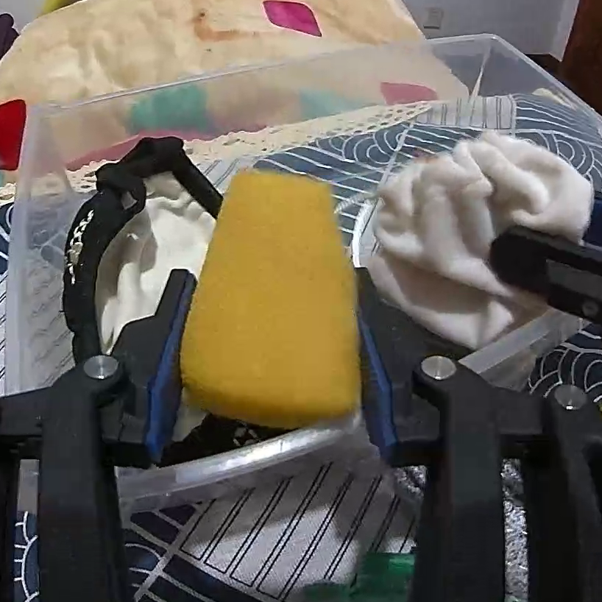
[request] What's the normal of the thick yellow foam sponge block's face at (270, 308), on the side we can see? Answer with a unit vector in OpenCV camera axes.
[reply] [0.15, -0.46, -0.87]
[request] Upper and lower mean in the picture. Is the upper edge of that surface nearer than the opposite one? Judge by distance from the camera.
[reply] No.
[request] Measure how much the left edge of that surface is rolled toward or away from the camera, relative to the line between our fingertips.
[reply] 5 degrees toward.
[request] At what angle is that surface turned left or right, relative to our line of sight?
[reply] 6 degrees right.
